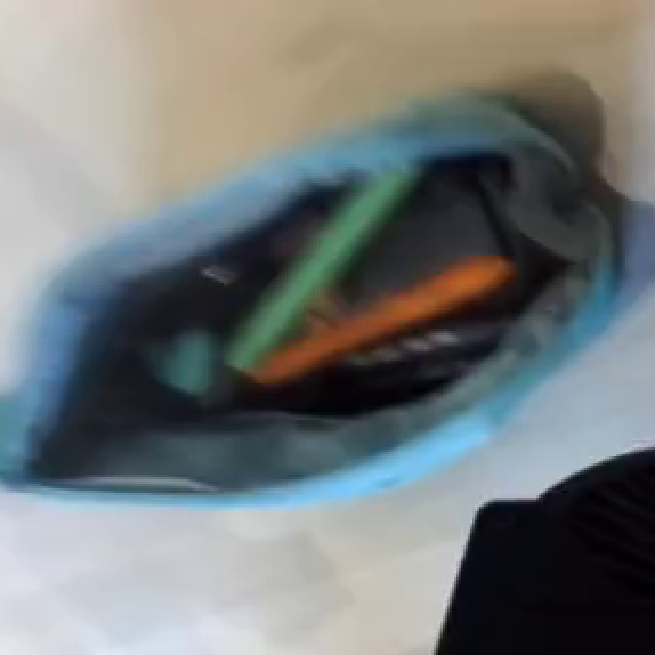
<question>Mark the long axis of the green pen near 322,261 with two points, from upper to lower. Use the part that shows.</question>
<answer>409,162 and 231,366</answer>
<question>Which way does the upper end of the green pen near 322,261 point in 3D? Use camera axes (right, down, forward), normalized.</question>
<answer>x=0.51, y=-0.59, z=-0.62</answer>
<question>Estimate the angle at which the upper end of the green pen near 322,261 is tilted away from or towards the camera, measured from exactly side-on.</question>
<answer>towards the camera by 37 degrees</answer>
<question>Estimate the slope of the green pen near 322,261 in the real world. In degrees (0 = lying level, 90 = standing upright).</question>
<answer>1 degree</answer>
